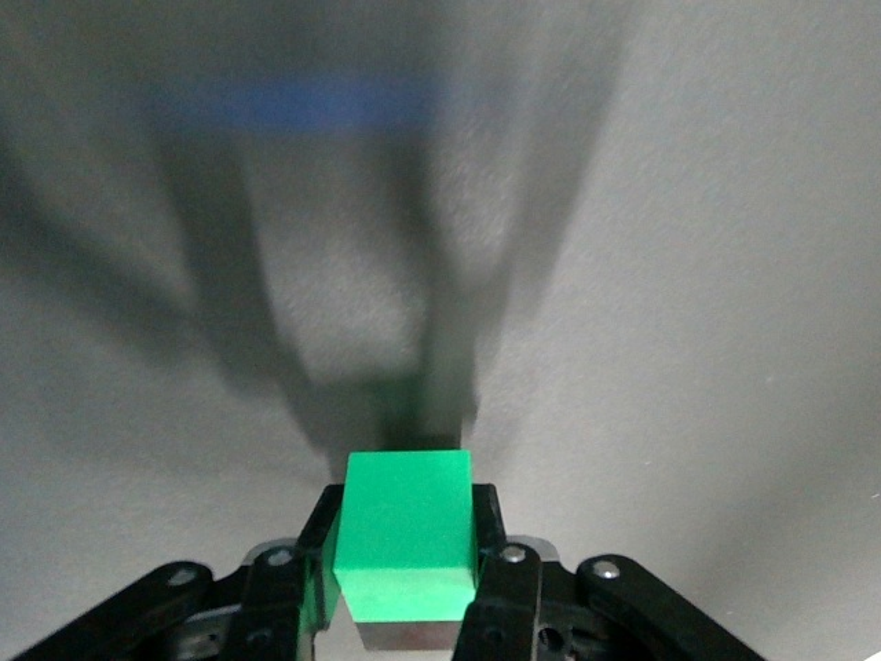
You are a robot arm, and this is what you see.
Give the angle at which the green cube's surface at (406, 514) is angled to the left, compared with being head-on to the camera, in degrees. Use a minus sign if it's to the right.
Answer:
4
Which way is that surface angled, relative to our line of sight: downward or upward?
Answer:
upward
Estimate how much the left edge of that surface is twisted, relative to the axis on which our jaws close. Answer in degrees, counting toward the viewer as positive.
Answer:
1
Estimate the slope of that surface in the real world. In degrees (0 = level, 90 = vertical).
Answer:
88 degrees
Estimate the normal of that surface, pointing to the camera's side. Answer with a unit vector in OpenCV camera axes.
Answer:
(-0.01, -0.74, -0.68)
